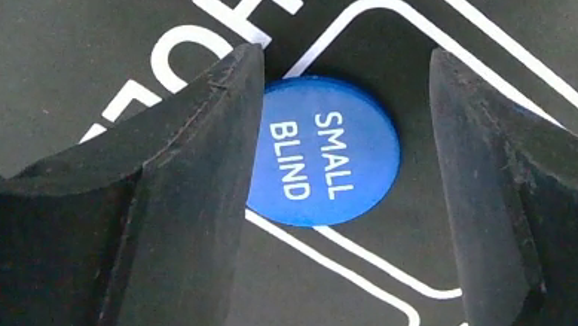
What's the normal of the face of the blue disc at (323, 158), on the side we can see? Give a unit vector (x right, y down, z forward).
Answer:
(-0.07, 0.57, -0.82)
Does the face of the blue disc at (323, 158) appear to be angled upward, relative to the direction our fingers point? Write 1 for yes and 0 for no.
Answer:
1
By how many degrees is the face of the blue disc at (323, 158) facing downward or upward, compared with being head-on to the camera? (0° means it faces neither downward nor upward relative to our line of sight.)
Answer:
34 deg down.
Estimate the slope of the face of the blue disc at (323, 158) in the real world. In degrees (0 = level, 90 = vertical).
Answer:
5 deg.
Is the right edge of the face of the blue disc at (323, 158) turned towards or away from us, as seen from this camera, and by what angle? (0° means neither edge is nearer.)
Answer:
1 deg towards.
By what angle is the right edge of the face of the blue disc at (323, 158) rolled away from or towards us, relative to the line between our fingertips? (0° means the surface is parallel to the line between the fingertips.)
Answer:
2 deg away.
